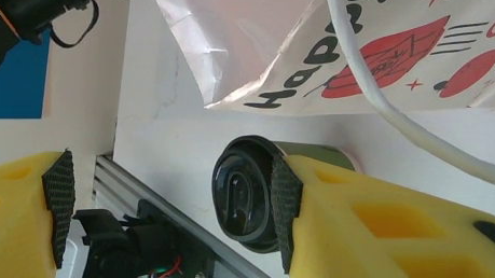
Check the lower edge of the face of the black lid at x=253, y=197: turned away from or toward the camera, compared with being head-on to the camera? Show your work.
Normal (right, down, forward): [-0.76, 0.08, -0.64]
Result: away
